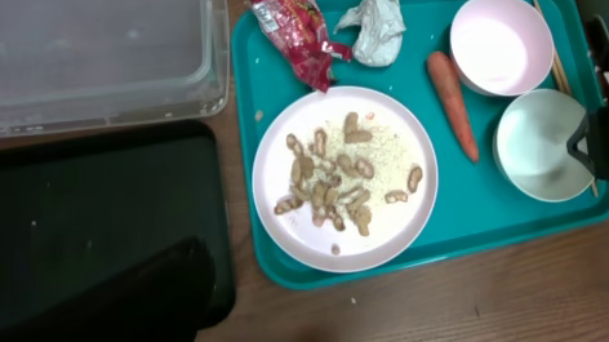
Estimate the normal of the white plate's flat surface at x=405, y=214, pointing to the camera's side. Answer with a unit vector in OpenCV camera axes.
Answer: x=-0.08, y=-0.04, z=-1.00
